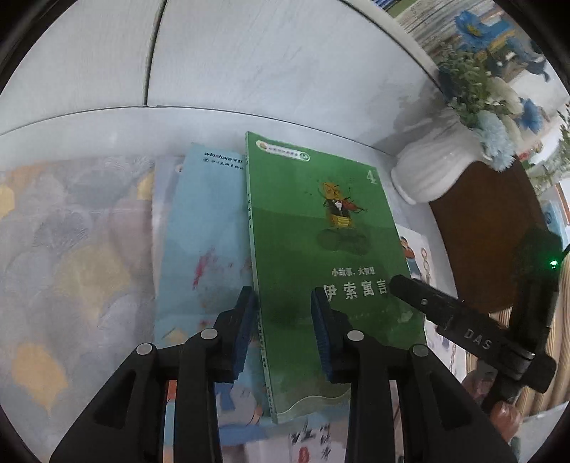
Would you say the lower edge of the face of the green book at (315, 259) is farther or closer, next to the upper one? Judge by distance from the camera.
Closer
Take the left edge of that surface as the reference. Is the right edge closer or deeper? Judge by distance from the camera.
Deeper
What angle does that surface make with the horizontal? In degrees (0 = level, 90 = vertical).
4 degrees
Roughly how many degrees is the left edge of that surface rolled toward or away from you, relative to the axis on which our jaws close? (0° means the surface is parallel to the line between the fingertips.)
Toward by 21 degrees
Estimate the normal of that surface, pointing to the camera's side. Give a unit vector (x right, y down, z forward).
(0.37, -0.45, -0.81)
